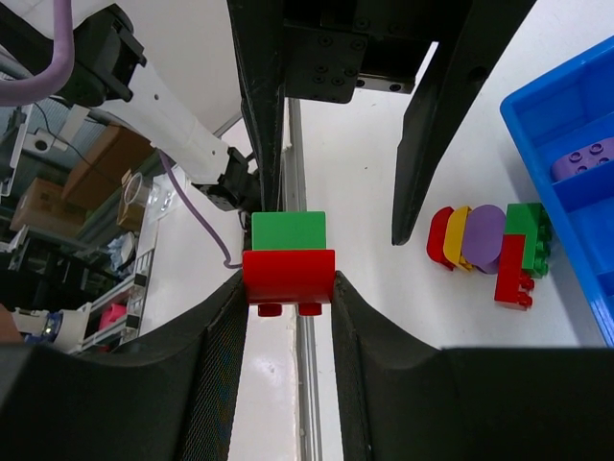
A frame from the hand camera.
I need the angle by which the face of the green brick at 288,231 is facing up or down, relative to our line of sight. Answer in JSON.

{"direction": "up", "degrees": 11}

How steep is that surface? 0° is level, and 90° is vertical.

49 deg

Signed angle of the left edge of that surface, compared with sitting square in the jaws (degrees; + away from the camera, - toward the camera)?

-4

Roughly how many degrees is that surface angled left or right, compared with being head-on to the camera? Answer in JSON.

{"direction": "right", "degrees": 1}

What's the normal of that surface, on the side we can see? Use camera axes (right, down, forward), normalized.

(0.07, -0.20, -0.98)

